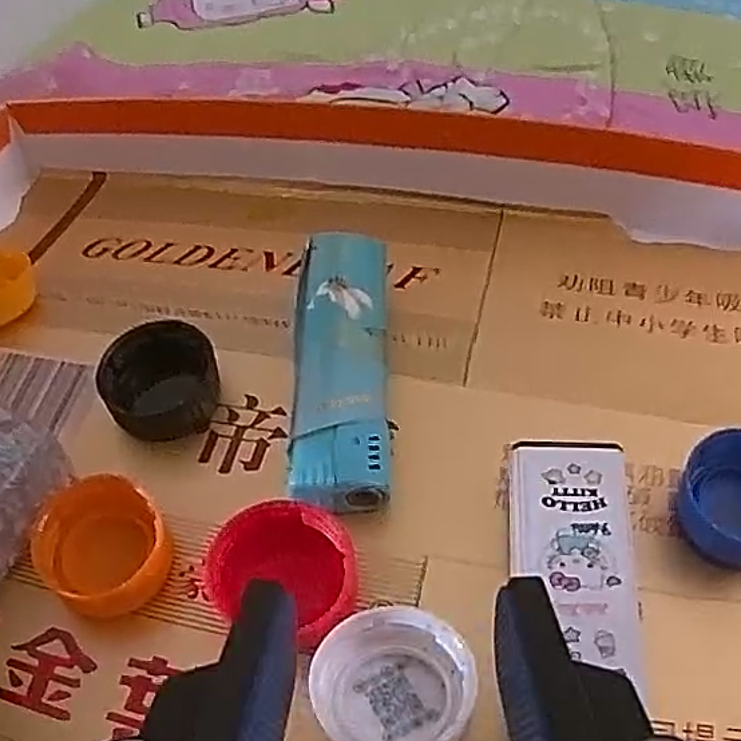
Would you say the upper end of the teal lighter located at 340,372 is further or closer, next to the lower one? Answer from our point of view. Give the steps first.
Ends: upper 348,234; lower 333,510
Axis, lower to upper (right, down, forward): (0.02, -0.76, 0.66)
Result: Further.
